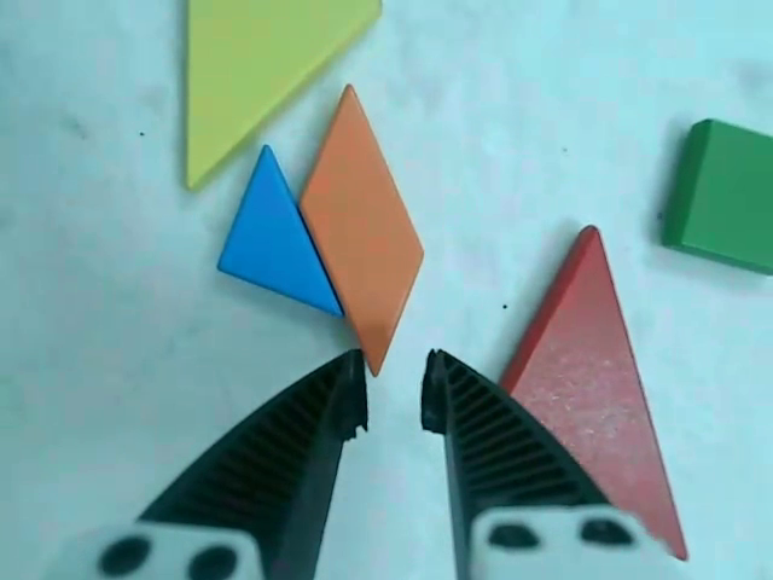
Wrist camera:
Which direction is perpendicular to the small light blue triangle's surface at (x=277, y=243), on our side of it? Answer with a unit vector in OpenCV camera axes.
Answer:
(0.02, 0.02, -1.00)
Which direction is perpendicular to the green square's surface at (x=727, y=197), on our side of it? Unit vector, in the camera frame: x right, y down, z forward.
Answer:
(0.01, 0.03, -1.00)
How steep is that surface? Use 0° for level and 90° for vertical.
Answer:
1 deg
